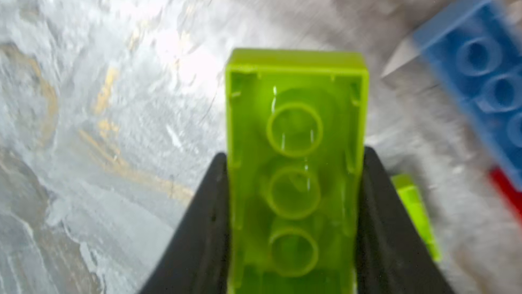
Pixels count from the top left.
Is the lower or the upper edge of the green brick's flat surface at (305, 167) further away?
lower
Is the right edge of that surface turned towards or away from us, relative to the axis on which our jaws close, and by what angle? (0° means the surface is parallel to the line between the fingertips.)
2° towards
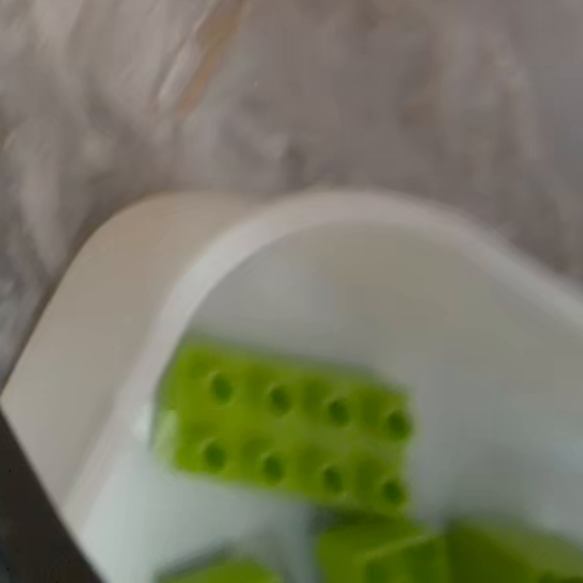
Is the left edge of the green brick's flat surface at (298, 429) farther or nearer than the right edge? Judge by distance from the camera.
nearer
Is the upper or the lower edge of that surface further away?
lower
